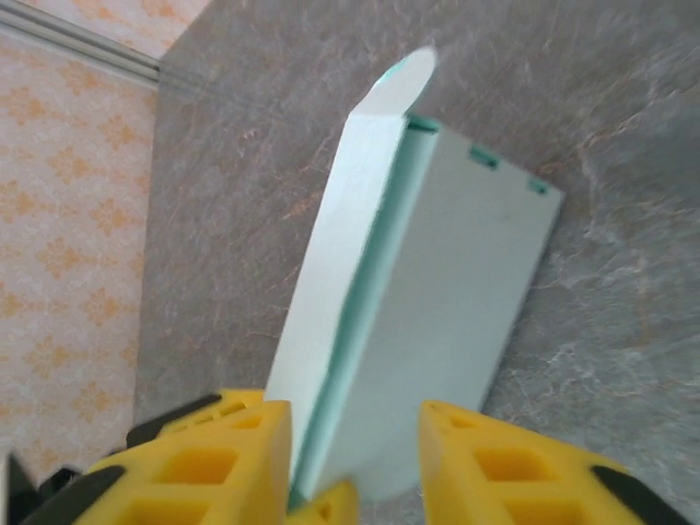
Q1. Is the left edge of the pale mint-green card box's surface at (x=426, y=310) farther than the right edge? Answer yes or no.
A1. no

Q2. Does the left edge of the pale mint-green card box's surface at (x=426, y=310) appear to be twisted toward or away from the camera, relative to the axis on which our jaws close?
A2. toward

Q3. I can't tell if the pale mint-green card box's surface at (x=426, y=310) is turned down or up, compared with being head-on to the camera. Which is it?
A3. down

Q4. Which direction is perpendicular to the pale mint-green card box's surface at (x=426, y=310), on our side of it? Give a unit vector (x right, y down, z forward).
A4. (0.61, 0.33, -0.72)

